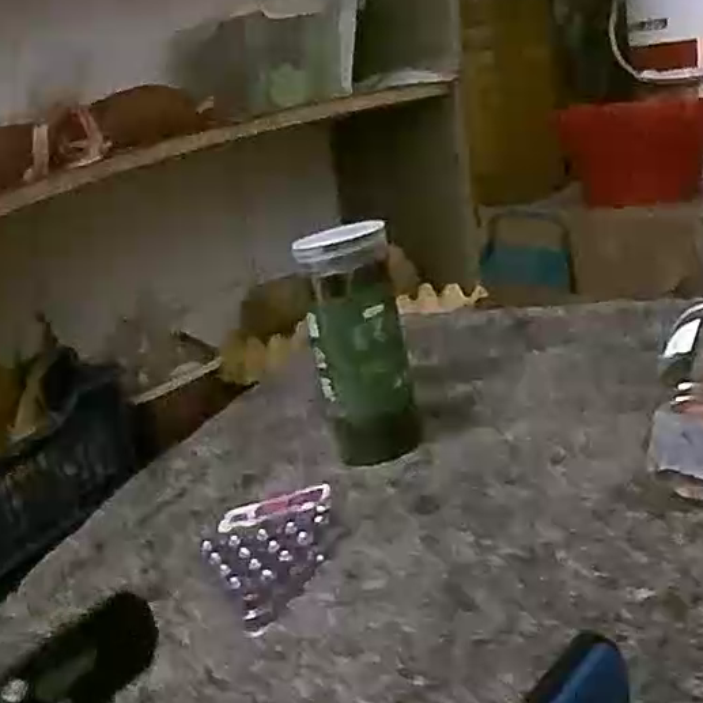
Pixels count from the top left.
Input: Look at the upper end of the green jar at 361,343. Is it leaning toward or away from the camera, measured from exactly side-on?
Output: Toward the camera.
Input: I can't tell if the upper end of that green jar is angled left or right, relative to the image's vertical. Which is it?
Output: Left.
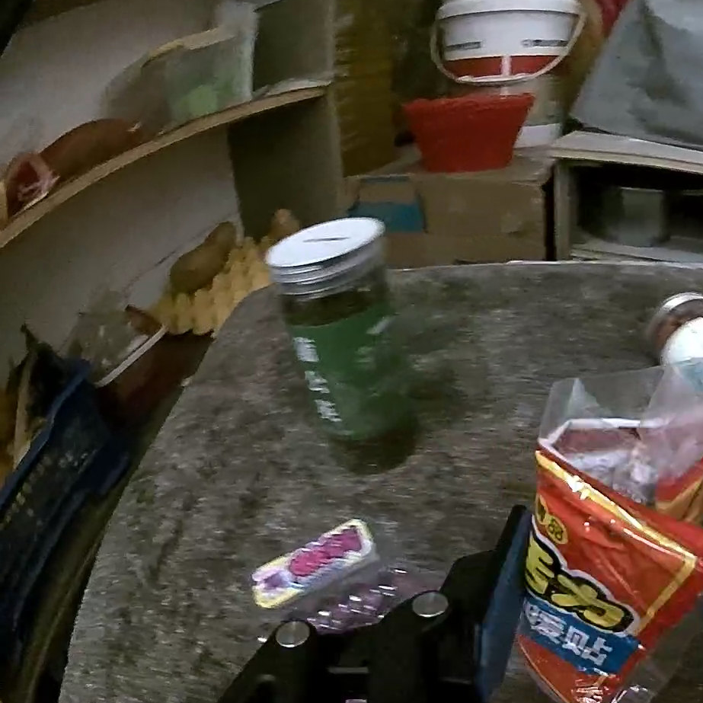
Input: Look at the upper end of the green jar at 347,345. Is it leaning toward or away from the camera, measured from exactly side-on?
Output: Toward the camera.
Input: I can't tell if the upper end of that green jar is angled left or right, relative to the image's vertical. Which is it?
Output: Left.
